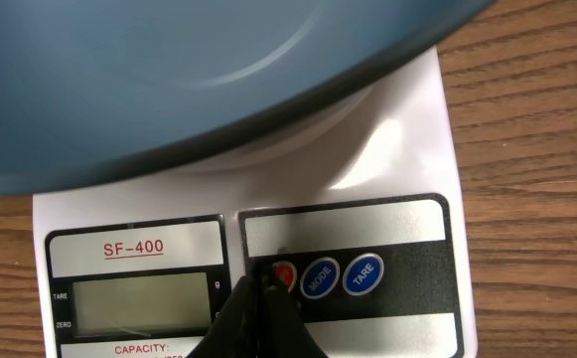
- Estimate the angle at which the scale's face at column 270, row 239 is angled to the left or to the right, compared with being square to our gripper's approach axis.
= Left by 7°
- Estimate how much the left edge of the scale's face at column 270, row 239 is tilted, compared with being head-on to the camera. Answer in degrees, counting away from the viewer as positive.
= 5
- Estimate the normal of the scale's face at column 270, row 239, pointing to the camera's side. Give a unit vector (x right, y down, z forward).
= (-0.03, -0.03, -1.00)
